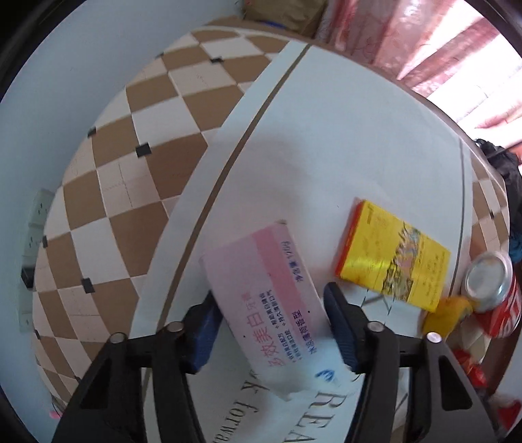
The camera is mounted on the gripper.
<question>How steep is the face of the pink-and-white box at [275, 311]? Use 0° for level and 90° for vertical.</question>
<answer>5°</answer>
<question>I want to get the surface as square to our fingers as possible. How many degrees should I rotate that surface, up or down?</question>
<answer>Turn it down by 25°</answer>
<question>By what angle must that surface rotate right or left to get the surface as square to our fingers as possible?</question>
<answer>0°</answer>
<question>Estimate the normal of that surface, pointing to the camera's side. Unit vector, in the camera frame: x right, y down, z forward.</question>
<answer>x=-0.04, y=-0.21, z=-0.98</answer>
